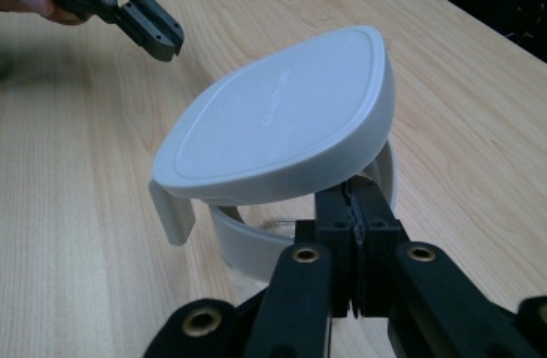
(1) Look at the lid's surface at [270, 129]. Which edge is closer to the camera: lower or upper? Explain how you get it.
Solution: Normal (right, down, forward): [-0.45, -0.65, -0.61]
Result: lower
